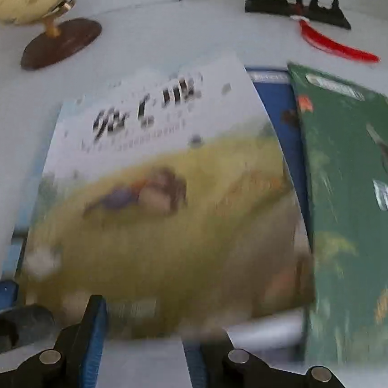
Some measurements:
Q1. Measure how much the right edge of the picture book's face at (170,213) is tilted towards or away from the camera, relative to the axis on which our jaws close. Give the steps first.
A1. Normal (right, down, forward): (-0.23, -0.52, -0.82)
Line between the fingertips: (0.98, 0.02, 0.20)
Result: Towards by 24°.

